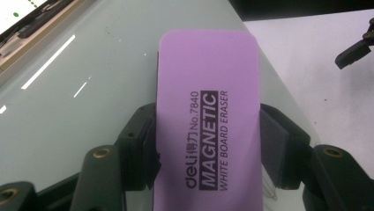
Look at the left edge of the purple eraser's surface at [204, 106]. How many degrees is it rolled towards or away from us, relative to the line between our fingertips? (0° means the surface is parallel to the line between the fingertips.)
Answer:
Away by 1°.
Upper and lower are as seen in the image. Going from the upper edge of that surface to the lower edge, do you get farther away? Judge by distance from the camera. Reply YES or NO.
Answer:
NO
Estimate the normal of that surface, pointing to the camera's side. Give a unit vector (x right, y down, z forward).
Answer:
x=-0.01, y=-0.16, z=-0.99
